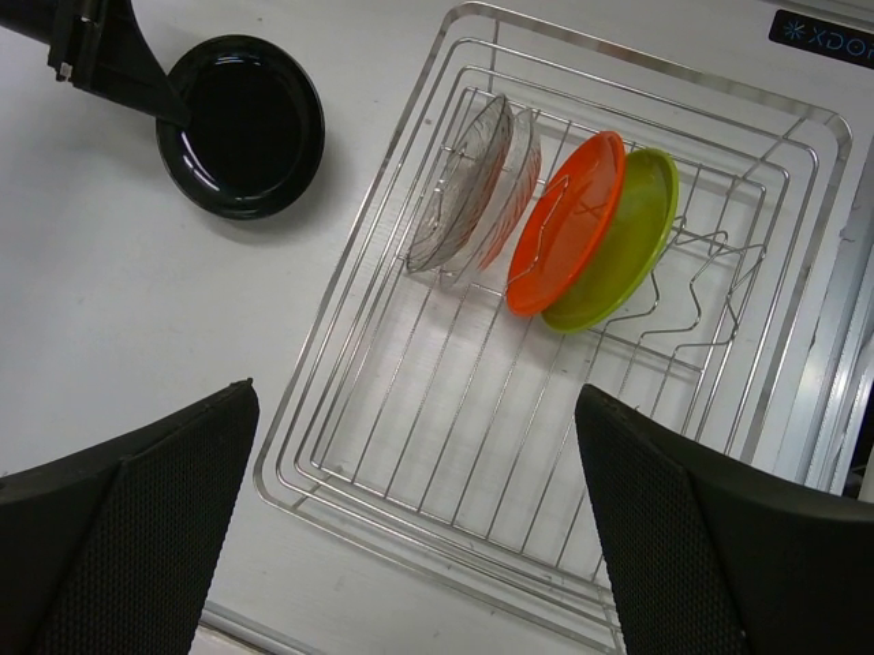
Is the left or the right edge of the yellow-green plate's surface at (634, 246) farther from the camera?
The left edge

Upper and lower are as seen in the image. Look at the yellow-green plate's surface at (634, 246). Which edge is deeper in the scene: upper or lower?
The upper edge

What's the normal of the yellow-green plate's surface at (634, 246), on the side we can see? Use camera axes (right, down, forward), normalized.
(-0.87, -0.37, -0.31)

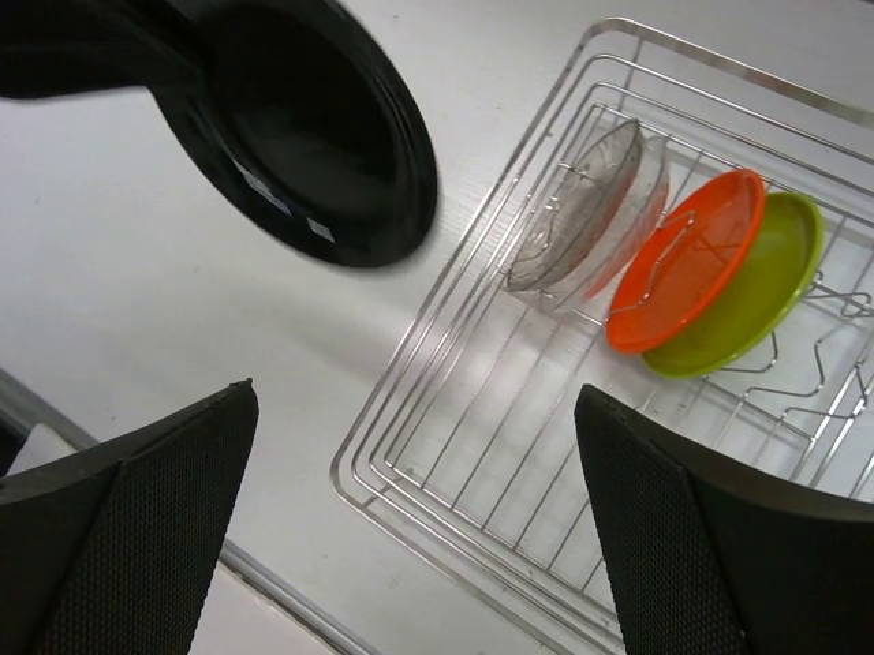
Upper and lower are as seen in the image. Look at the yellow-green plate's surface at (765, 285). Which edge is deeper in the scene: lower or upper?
The upper edge

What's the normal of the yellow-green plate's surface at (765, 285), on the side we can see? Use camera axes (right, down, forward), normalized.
(-0.83, -0.52, -0.20)

